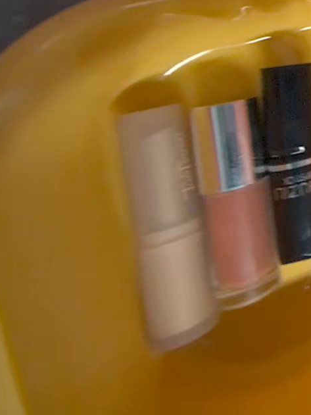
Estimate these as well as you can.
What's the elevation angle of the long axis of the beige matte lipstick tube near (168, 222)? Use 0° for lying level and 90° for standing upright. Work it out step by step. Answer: Ends: upper (151, 109); lower (185, 344)
Axis, lower to upper (right, down, forward): x=-0.22, y=-0.96, z=-0.18
Up: x=-0.27, y=0.24, z=-0.93
Result: 0 degrees
